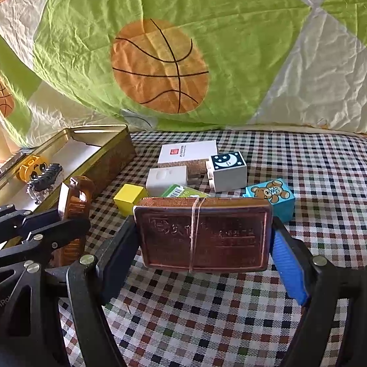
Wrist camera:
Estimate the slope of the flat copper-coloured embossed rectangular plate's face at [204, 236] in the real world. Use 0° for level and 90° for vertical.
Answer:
60°.
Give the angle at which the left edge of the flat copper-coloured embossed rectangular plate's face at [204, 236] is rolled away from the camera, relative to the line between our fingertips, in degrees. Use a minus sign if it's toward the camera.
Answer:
6
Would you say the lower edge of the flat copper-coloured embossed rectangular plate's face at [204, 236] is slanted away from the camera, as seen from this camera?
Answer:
Yes.
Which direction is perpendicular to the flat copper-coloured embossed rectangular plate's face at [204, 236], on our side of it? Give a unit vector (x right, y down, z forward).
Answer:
[-0.20, 0.19, -0.96]
